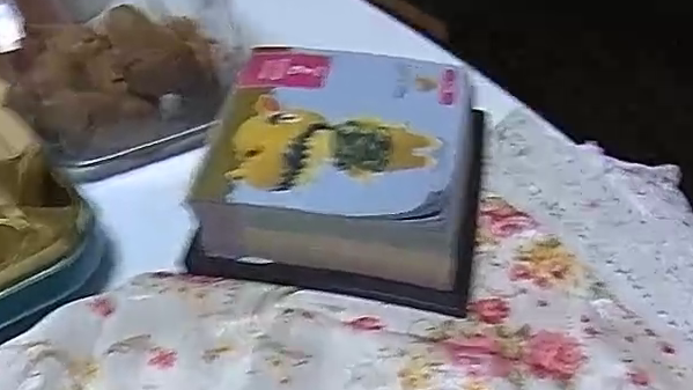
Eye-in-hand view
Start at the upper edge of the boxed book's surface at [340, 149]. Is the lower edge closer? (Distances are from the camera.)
Yes
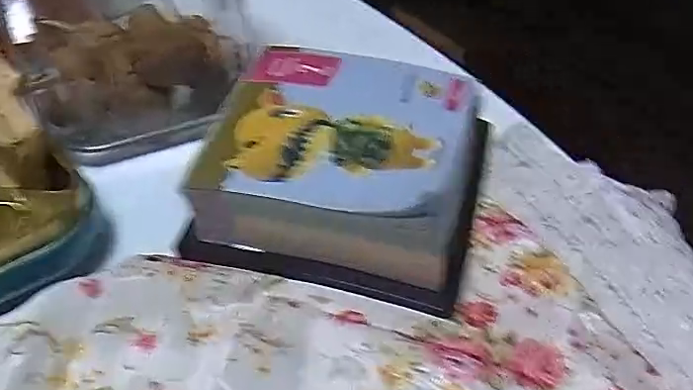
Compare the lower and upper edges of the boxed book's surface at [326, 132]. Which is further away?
The upper edge
